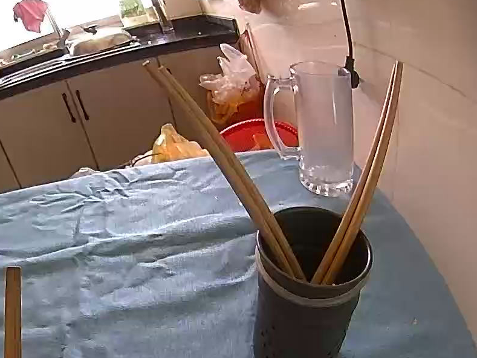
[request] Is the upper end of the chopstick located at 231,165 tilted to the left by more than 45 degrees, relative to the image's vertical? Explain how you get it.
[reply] Ends: upper 146,60; lower 297,283
Result: nope
